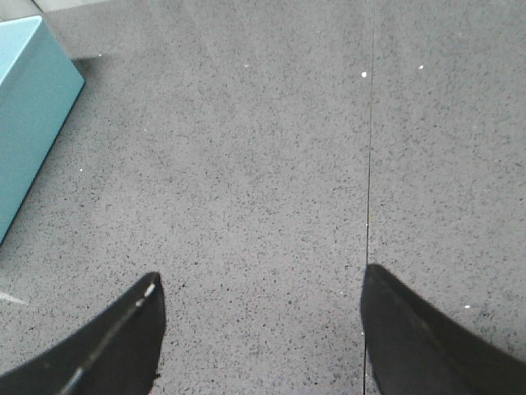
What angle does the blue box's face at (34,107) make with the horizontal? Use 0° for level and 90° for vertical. 84 degrees
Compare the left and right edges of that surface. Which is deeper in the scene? right
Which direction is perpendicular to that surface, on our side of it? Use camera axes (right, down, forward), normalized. x=0.97, y=0.06, z=-0.23
